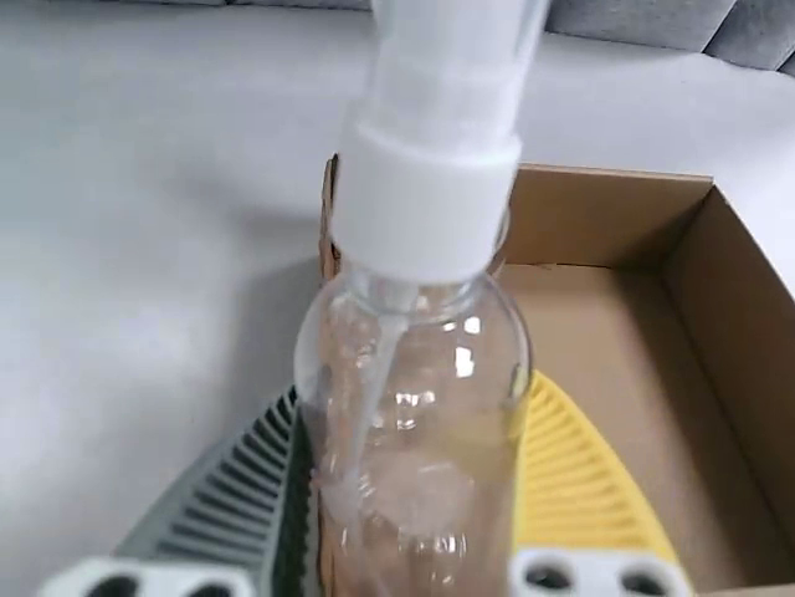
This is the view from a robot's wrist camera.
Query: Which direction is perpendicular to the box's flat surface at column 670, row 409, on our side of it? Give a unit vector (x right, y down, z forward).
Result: x=0.10, y=-0.65, z=-0.75
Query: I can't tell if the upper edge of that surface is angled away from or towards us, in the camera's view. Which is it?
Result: Away from us
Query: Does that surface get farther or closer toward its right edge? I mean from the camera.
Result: Farther
